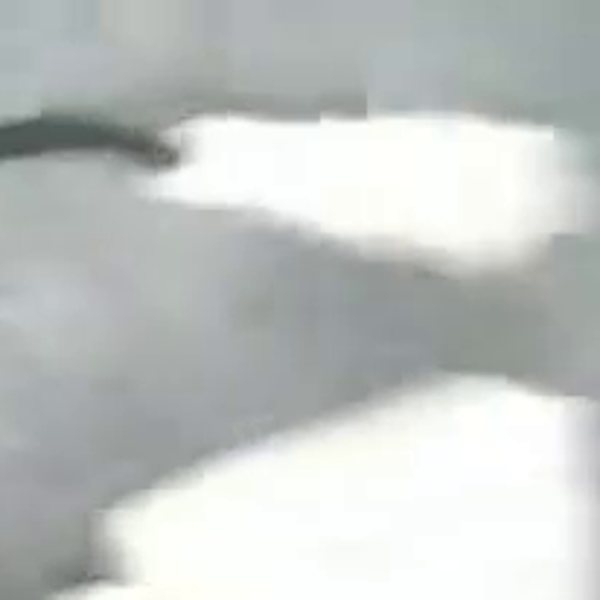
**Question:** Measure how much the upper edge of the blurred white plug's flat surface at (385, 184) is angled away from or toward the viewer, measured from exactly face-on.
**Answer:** Toward the viewer by 7 degrees.

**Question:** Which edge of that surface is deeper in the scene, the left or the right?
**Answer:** The right edge.

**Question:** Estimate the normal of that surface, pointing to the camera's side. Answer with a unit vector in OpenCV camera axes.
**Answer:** (0.38, 0.18, -0.91)

